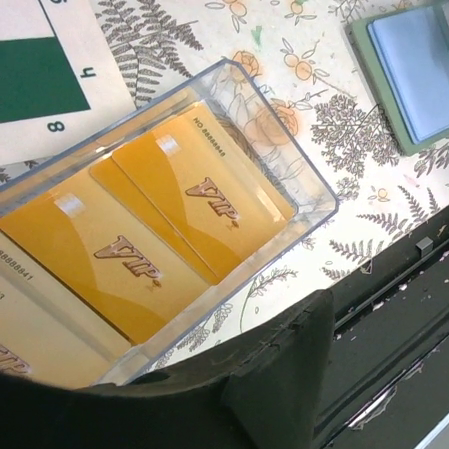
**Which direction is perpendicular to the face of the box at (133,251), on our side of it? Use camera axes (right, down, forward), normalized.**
x=0.18, y=-0.01, z=-0.98

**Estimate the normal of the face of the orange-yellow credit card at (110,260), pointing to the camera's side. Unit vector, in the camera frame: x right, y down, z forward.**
x=0.17, y=-0.02, z=-0.98

